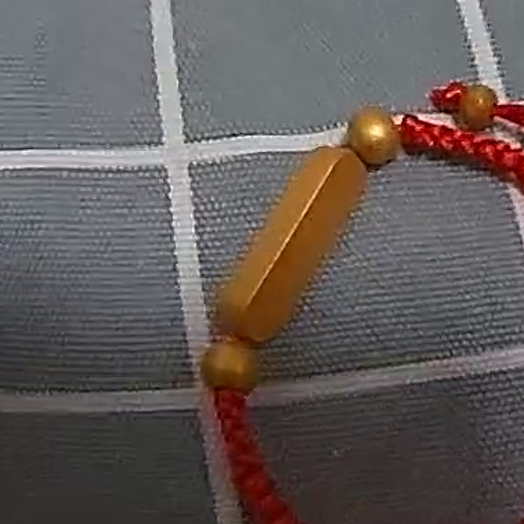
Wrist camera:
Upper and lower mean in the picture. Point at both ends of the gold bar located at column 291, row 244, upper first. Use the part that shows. column 348, row 149 and column 233, row 338
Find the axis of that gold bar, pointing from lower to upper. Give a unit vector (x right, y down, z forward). x=0.51, y=-0.84, z=0.19
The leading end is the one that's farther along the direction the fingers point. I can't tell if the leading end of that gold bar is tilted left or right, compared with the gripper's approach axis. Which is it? right
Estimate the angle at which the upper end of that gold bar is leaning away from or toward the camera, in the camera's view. 13° away
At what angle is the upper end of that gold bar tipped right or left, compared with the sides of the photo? 31° right
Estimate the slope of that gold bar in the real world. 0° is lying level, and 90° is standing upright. 1°
